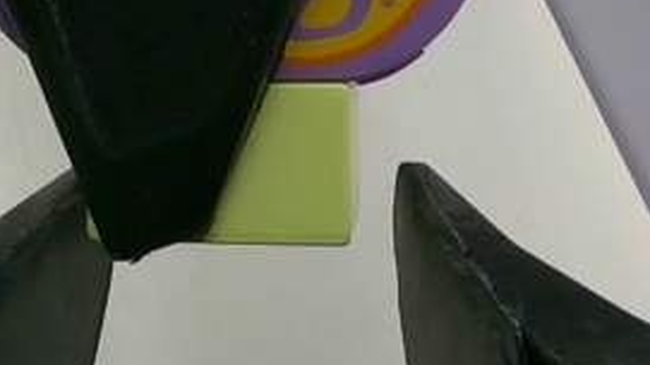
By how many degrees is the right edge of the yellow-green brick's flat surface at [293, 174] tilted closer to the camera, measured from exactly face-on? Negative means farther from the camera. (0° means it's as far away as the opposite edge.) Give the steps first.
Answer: Normal (right, down, forward): x=-0.01, y=0.13, z=-0.99
Result: 3
